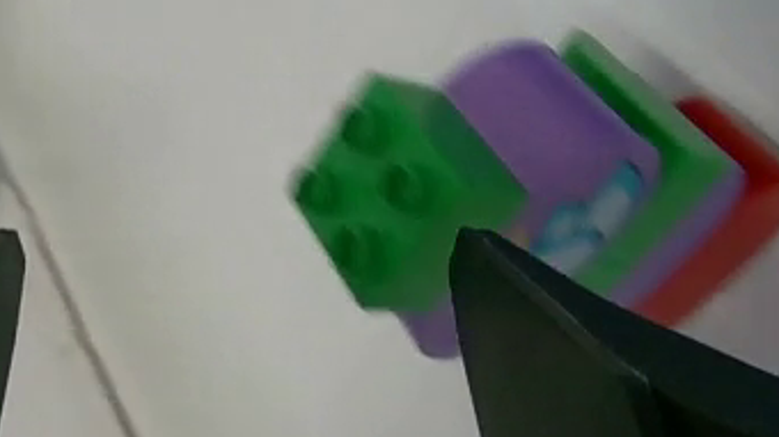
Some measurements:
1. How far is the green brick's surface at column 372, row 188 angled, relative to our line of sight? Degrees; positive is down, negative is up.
-5
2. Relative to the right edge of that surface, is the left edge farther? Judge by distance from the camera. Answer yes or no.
yes
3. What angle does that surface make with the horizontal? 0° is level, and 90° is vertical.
4 degrees
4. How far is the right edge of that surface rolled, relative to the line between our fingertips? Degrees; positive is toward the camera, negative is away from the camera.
44
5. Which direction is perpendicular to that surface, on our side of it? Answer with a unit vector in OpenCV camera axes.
(-0.57, -0.04, -0.82)
